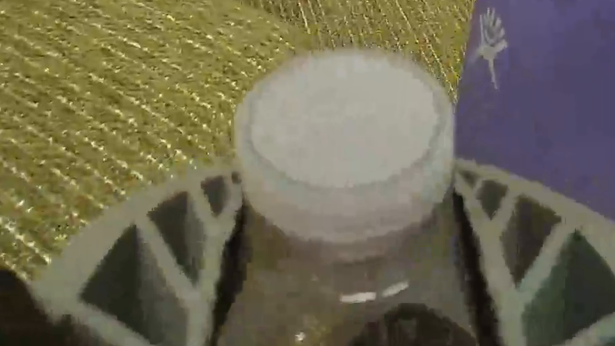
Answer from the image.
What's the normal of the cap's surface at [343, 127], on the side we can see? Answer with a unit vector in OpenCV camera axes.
[-0.05, -0.58, -0.81]

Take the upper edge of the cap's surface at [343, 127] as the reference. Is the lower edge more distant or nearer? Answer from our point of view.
Nearer

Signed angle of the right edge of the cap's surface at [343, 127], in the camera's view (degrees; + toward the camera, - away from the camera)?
1

